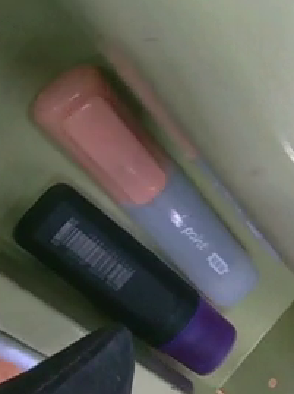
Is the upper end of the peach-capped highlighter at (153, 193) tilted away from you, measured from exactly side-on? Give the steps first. Ends: upper (55, 80); lower (244, 297)
Axis, lower to upper (right, down, forward): [-0.53, -0.60, -0.60]
Result: No.
